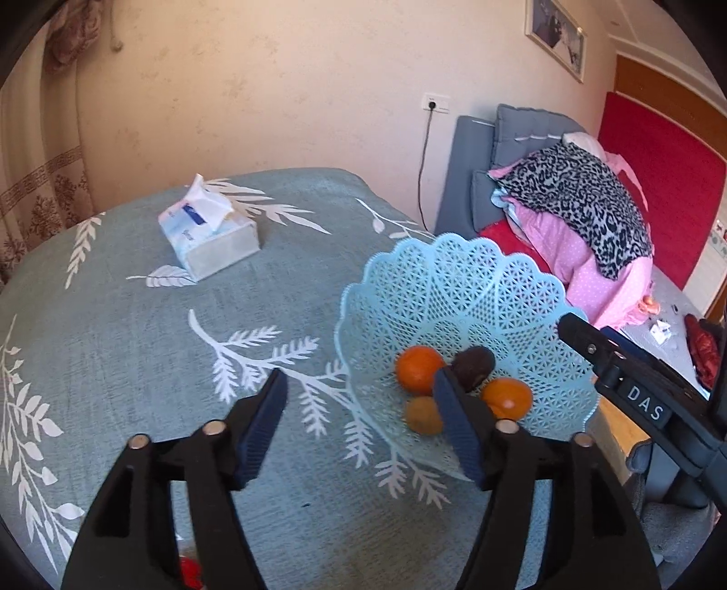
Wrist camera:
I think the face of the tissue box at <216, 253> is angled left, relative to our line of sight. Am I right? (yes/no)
No.
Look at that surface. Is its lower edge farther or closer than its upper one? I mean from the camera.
Farther.
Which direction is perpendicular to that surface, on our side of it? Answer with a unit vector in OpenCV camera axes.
x=0.74, y=0.47, z=-0.48
